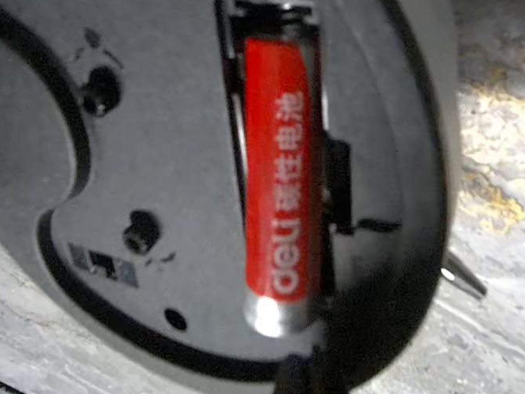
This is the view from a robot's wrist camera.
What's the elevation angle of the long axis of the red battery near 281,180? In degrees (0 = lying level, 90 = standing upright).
9 degrees
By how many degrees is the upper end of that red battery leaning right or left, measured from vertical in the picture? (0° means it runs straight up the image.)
2 degrees left
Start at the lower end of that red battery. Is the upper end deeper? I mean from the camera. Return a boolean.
False
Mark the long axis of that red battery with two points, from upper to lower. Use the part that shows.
275,36 and 287,336
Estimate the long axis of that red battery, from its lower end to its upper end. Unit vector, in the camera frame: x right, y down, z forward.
x=-0.06, y=-0.88, z=-0.46
